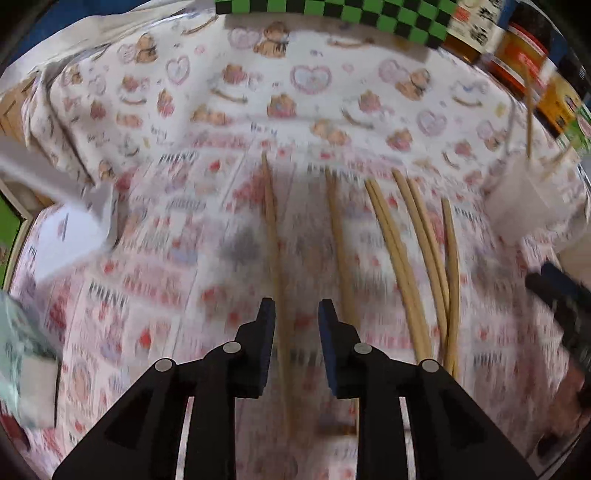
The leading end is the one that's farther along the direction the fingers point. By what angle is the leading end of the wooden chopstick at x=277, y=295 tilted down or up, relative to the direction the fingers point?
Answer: Up by 48 degrees
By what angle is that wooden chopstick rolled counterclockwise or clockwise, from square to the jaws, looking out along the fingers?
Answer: Counterclockwise by 8 degrees
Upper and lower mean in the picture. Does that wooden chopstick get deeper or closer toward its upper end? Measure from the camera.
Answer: Deeper
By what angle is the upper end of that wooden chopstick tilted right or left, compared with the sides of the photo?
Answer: Left by 5 degrees
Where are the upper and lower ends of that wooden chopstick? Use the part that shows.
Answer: x=267, y=151 and x=293, y=436
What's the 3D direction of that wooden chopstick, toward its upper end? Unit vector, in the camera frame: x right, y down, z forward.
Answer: (-0.11, -0.87, 0.48)
